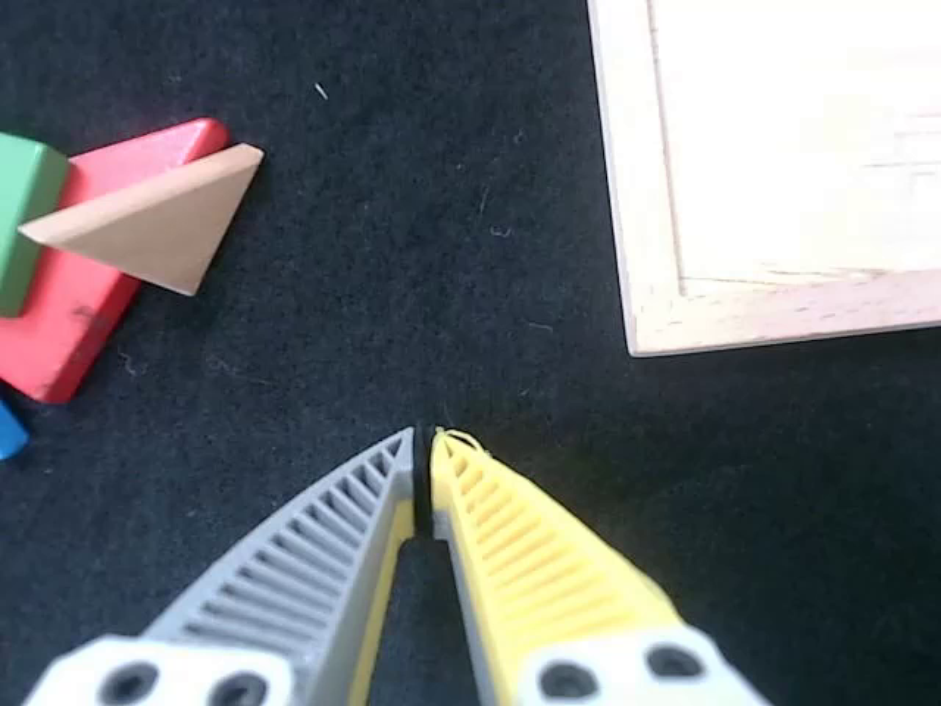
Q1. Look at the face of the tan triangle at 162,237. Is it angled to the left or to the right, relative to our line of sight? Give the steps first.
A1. Normal (right, down, forward): x=0.81, y=0.41, z=-0.42
Result: Right

